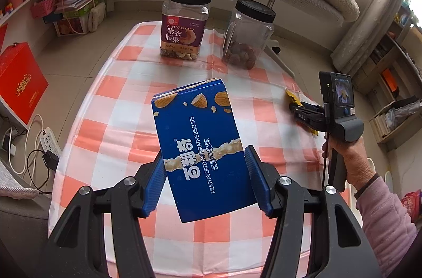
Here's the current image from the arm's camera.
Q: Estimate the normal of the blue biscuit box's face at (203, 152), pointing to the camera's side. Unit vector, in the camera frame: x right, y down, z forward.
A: x=0.03, y=-0.01, z=-1.00
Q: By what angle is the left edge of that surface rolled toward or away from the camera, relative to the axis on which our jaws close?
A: 0 degrees
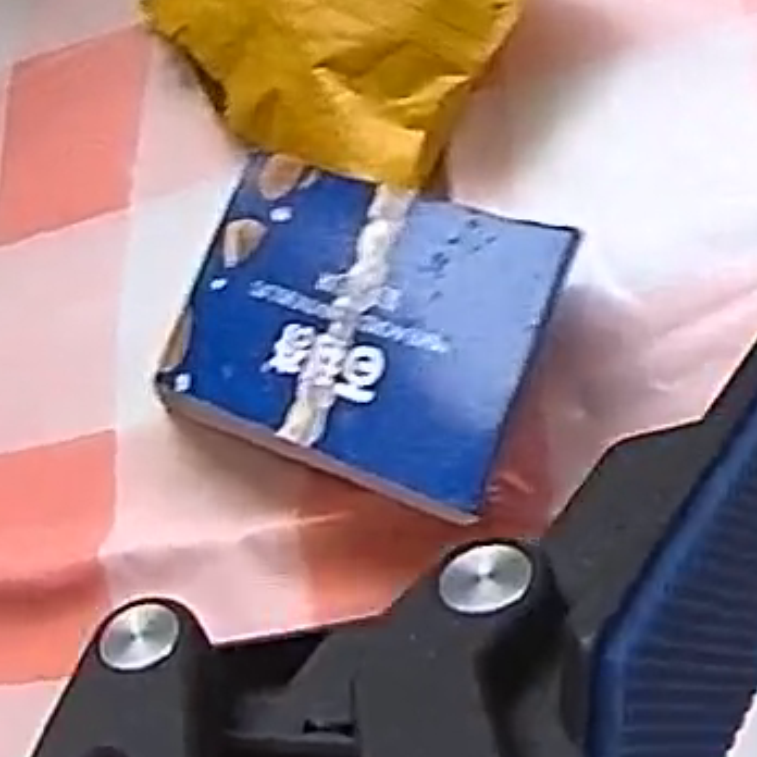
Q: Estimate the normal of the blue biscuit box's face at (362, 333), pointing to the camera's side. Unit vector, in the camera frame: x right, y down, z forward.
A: x=-0.55, y=-0.40, z=-0.73
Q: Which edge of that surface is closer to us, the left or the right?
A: right
